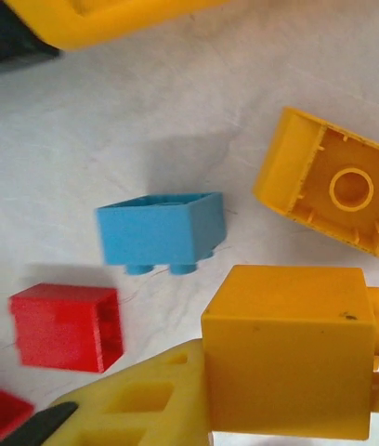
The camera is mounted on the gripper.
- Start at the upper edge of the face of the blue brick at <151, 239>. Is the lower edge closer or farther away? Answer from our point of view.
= Farther away
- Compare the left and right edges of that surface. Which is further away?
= The left edge
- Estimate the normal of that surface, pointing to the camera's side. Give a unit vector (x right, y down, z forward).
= [-0.40, 0.21, -0.89]
